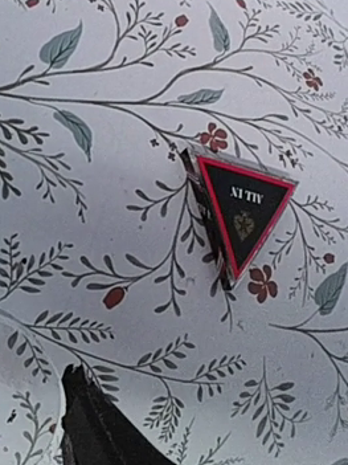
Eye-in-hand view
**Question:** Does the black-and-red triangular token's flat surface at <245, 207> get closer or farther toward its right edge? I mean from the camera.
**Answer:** farther

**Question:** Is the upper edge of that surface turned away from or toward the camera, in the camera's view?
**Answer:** away from the camera

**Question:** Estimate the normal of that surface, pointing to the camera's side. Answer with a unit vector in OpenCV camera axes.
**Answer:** [0.41, -0.14, -0.90]

